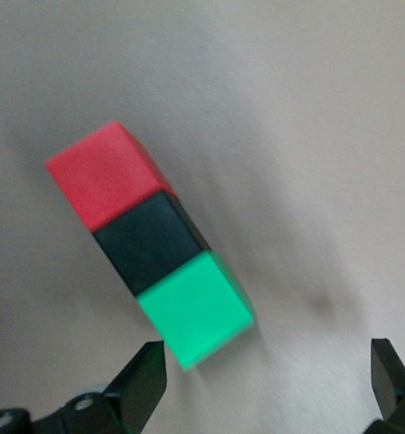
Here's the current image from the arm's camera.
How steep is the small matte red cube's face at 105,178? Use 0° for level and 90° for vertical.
1°

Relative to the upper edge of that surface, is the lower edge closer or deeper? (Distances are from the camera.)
closer

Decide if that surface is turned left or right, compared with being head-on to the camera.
left

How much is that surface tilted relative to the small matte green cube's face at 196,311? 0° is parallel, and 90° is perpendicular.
2°

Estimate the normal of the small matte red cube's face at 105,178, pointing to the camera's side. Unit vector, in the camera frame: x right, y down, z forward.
x=-0.13, y=-0.12, z=-0.98

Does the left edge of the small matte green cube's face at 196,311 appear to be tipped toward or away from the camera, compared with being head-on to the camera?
away from the camera

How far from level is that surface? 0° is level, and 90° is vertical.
2°

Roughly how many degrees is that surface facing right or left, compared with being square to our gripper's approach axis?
right by 5°

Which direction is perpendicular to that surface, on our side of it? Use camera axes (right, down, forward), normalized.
x=-0.16, y=-0.09, z=-0.98

